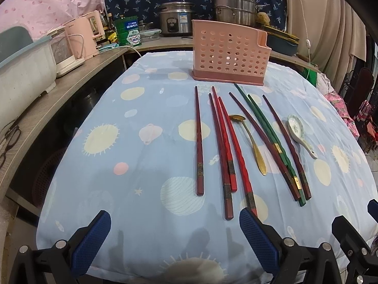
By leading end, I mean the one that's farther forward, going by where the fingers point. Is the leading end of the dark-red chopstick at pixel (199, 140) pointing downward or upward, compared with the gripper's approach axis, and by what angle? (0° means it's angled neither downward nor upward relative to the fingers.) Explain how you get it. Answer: Ends: upper (195, 86); lower (200, 195)
Axis, lower to upper (right, down, forward): x=0.02, y=-0.72, z=0.69
Fingers: x=-0.10, y=-0.13, z=0.99
Result: upward by 39 degrees
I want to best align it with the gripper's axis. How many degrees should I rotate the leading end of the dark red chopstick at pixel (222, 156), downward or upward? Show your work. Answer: Ends: upper (209, 93); lower (229, 219)
Axis, lower to upper (right, down, forward): x=0.00, y=-0.72, z=0.70
Fingers: x=-0.10, y=-0.13, z=0.99
Result: turn it downward by 38 degrees
